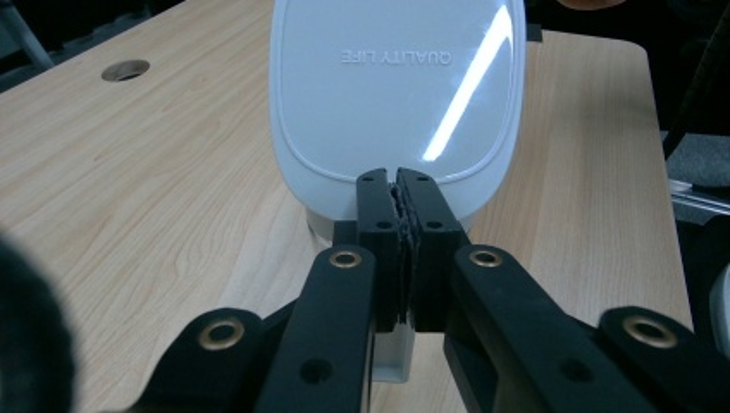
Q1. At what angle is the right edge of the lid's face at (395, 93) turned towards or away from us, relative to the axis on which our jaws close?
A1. towards by 6°

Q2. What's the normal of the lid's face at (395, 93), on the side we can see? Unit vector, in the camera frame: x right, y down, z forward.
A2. (-0.11, -0.02, -0.99)

